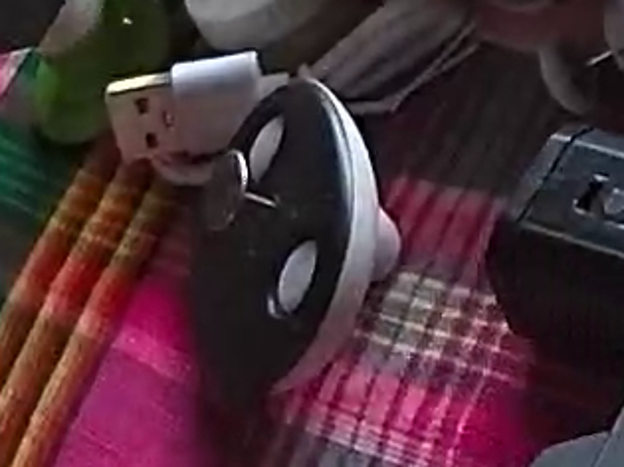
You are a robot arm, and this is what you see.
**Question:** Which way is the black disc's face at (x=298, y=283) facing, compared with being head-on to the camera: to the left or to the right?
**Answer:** to the left

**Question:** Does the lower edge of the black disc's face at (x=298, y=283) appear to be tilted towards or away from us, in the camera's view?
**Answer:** towards us

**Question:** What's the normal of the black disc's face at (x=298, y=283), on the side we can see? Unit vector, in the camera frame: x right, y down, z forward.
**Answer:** (-0.74, -0.33, -0.58)

